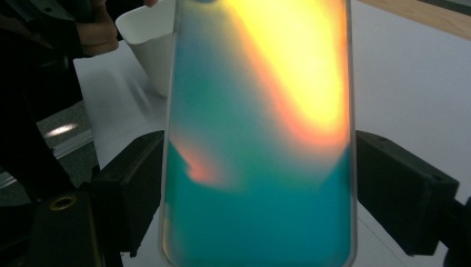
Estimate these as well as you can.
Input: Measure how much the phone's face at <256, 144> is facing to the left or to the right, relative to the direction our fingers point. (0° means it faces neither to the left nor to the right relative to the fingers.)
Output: 0°
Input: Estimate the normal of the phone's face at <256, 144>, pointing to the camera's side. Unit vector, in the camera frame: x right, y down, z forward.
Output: x=0.00, y=-0.11, z=-0.99
